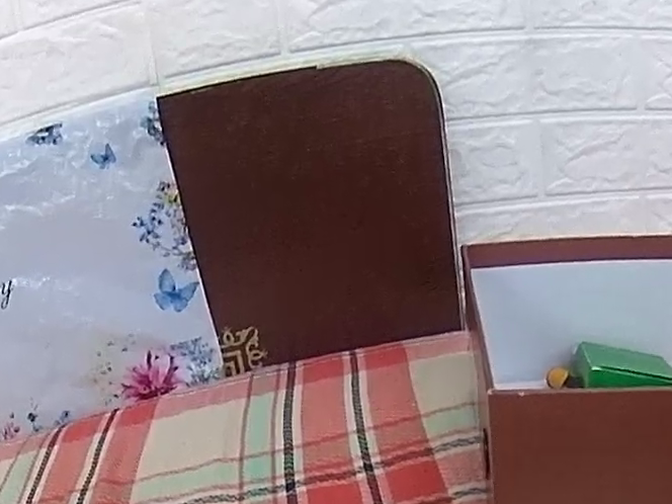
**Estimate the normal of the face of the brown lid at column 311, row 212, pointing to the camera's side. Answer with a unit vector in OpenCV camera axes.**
[0.07, 0.21, -0.97]

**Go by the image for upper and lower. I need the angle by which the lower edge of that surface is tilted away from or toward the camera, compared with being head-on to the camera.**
9 degrees away from the camera

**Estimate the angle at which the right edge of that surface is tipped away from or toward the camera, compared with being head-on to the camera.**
2 degrees away from the camera

